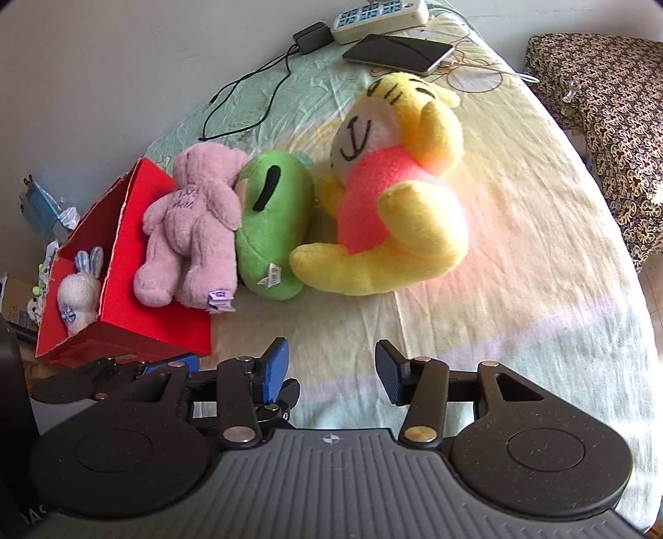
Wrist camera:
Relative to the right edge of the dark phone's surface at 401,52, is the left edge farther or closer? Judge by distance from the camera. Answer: farther
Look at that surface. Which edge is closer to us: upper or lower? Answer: the lower edge
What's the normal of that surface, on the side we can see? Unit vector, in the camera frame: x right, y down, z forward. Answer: x=-0.44, y=-0.34, z=-0.83
